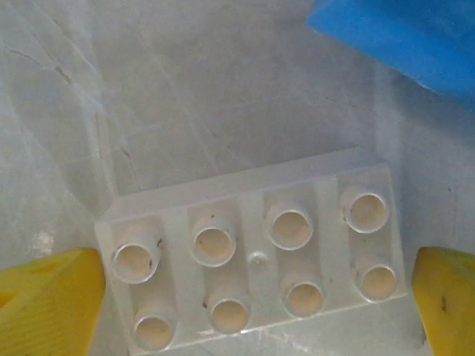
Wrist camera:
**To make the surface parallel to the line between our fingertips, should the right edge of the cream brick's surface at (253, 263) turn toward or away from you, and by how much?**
Turn it toward me by 3°

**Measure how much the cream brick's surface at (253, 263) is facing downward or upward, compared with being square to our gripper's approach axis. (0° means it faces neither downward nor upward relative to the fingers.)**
Upward by 24°

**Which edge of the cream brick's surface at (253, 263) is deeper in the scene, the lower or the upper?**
The lower edge

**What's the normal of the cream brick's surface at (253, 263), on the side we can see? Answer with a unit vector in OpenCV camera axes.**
x=0.00, y=0.16, z=-0.99

